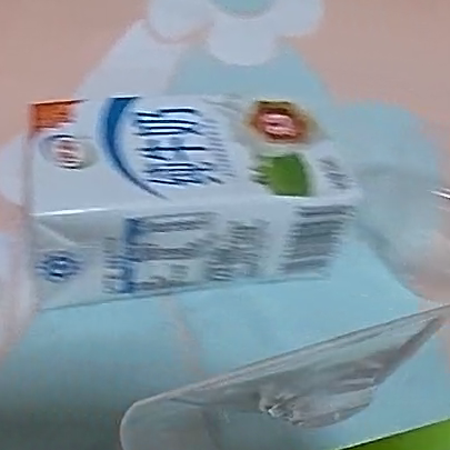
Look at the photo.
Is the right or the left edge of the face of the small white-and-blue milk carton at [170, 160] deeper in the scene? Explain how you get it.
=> Normal (right, down, forward): x=0.19, y=-0.74, z=-0.65
Result: right
